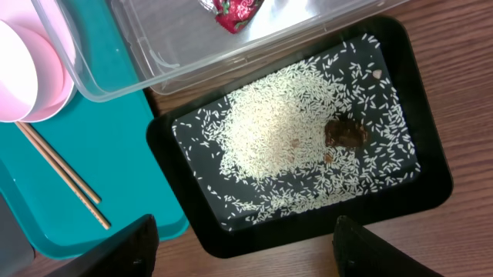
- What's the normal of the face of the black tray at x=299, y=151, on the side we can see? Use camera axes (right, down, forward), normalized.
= (-0.19, 0.27, -0.94)
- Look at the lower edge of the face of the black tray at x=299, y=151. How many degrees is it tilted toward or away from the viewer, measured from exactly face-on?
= 19° away
